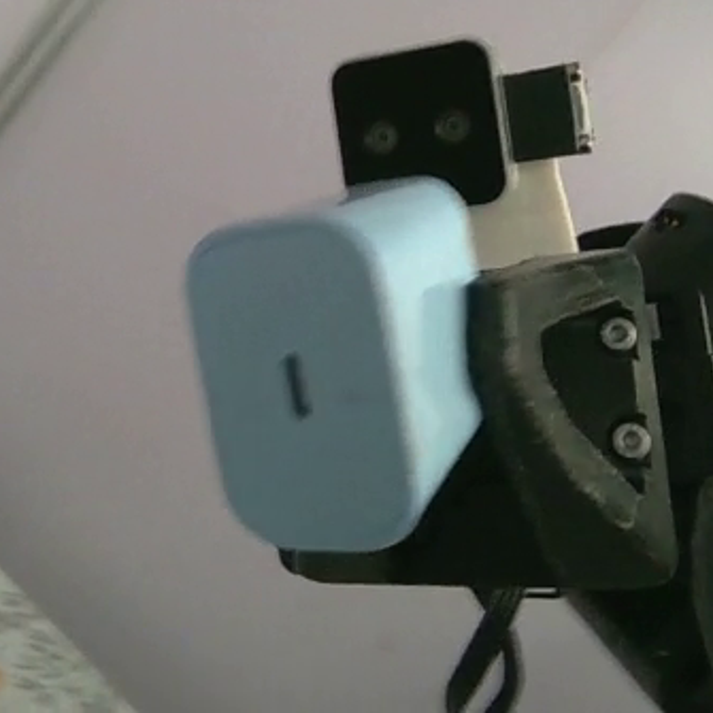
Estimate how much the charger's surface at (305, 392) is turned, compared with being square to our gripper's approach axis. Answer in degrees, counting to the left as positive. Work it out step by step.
Normal (right, down, forward): x=-0.27, y=0.30, z=-0.91
Fingers: x=-0.05, y=-0.57, z=0.82
Result: 20
